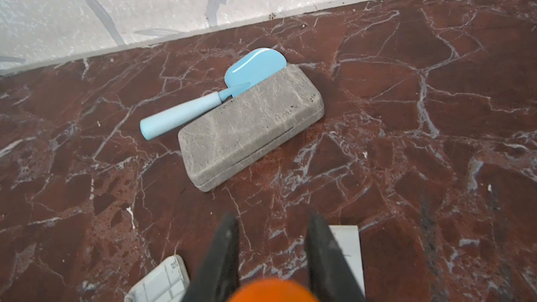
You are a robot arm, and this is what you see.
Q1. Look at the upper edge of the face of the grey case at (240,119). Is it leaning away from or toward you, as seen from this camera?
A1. away

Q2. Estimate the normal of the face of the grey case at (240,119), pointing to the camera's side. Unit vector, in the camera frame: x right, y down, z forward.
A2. x=-0.26, y=-0.47, z=-0.84

